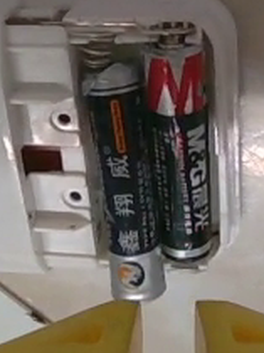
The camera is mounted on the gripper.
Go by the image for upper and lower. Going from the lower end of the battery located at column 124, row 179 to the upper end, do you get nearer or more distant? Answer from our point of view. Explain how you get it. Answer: Ends: upper column 107, row 62; lower column 142, row 301
Axis, lower to upper (right, down, forward): (-0.12, -0.85, -0.51)
Result: Nearer
